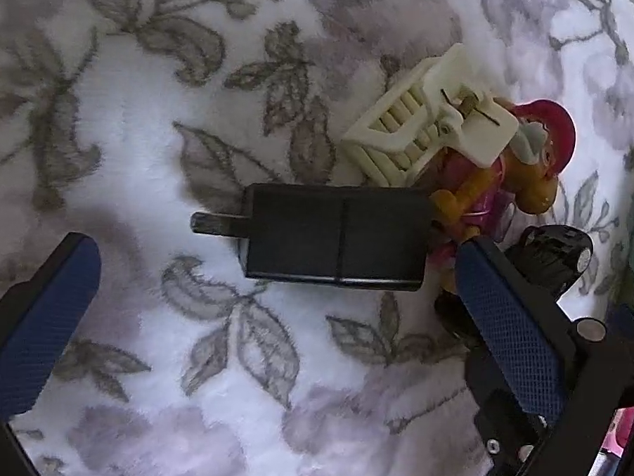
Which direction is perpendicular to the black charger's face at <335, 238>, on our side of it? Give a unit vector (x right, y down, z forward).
[0.18, 0.09, -0.98]
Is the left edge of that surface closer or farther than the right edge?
closer
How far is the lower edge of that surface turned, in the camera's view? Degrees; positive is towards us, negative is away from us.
-5
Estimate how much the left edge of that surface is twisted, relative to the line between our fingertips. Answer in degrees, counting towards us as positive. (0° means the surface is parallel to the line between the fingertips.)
4
